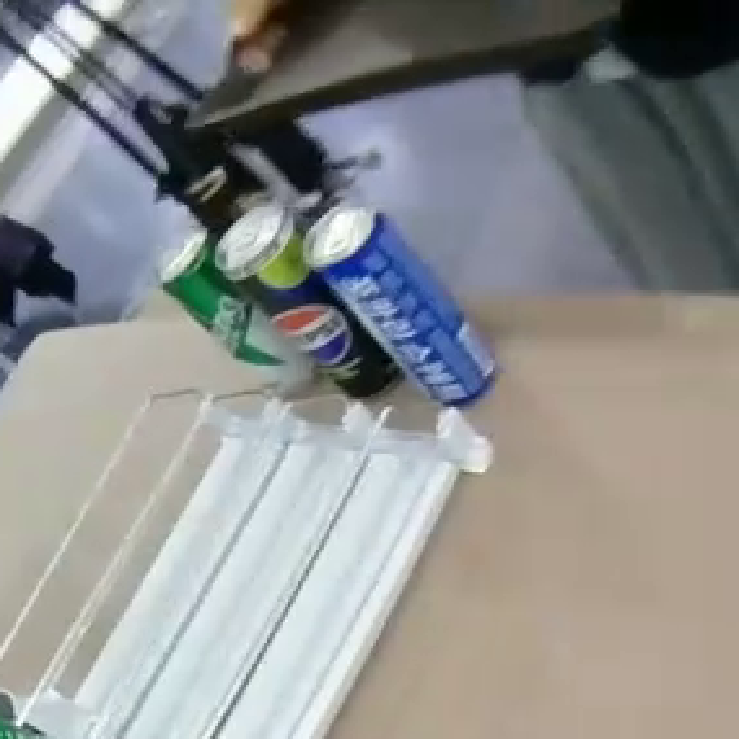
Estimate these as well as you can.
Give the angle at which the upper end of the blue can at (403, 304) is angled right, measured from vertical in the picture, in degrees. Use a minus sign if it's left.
-40
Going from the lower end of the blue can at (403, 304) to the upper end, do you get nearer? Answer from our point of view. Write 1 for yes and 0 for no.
1
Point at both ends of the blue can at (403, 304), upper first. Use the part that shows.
(325, 214) and (477, 399)
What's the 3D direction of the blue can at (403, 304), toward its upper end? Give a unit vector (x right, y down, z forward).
[-0.57, -0.64, -0.52]
